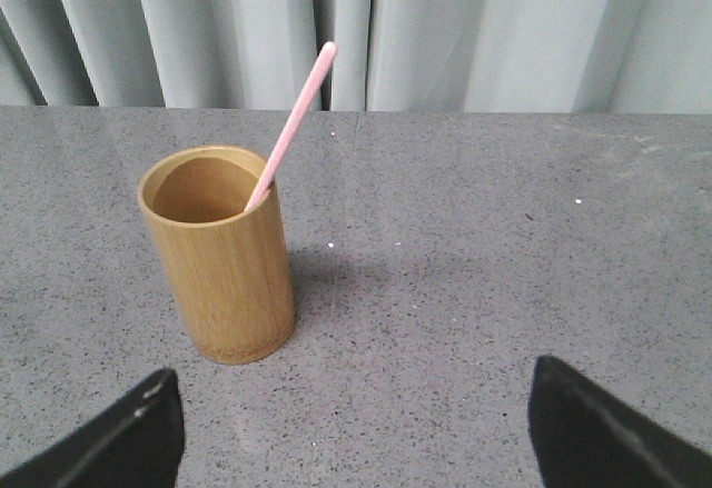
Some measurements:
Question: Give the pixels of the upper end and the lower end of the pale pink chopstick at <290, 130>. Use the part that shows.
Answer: <333, 42> and <248, 212>

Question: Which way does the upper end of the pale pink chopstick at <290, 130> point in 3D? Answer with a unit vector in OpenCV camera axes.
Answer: [0.46, -0.62, -0.63]

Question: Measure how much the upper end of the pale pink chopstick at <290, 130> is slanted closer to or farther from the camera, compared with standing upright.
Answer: 8 degrees closer to the camera

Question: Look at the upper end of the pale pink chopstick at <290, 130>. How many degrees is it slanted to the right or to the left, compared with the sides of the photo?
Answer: 26 degrees to the right

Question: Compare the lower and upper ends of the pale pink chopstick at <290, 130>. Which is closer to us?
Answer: The upper end

